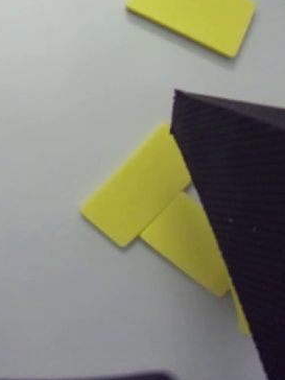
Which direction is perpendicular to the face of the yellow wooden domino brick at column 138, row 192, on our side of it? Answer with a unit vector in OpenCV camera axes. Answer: x=0.09, y=0.23, z=-0.97
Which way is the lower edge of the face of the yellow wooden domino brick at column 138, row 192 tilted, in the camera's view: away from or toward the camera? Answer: away from the camera
